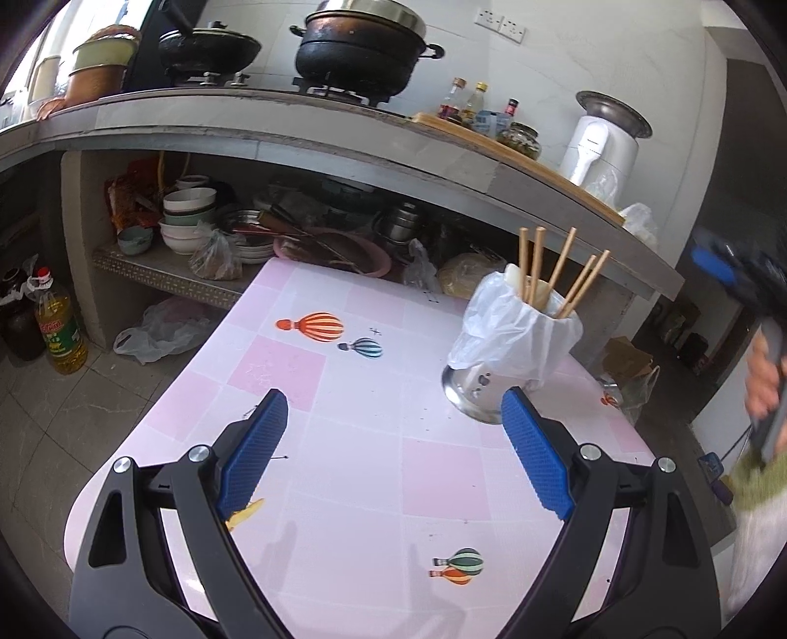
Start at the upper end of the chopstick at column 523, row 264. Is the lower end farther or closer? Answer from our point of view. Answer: Farther.
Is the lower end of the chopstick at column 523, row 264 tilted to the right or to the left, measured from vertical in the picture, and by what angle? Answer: 0 degrees.
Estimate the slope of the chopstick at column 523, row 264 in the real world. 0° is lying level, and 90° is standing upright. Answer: 61 degrees.
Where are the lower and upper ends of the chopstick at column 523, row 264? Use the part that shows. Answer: column 522, row 302 and column 523, row 227
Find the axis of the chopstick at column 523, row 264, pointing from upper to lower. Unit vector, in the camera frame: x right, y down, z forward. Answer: [0.20, 0.80, 0.57]
